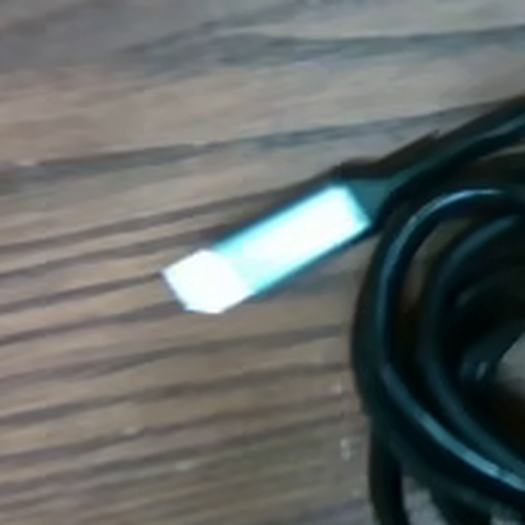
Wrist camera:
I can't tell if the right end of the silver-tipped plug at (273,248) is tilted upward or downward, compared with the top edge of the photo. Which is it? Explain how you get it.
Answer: Ends: right (364,202); left (177,297)
Result: up
